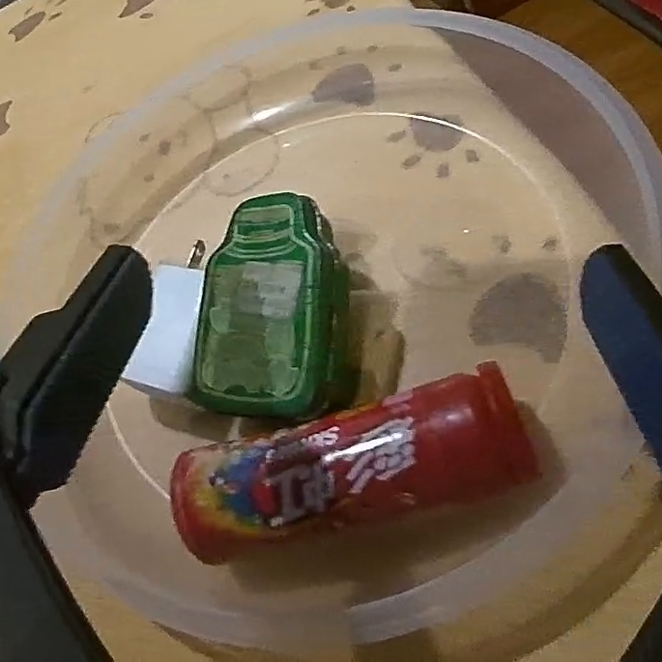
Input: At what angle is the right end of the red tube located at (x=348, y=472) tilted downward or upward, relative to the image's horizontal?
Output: 15° up
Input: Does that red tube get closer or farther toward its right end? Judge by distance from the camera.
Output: Closer
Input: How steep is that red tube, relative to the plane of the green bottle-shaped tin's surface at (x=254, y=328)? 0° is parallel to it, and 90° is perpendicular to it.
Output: 11°
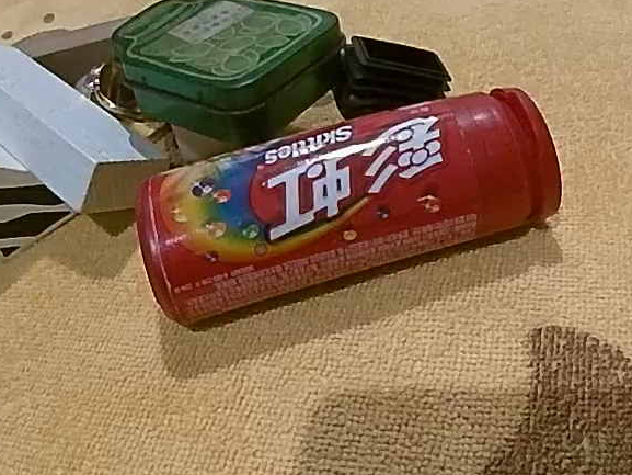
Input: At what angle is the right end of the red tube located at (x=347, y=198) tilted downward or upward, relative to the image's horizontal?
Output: 17° up
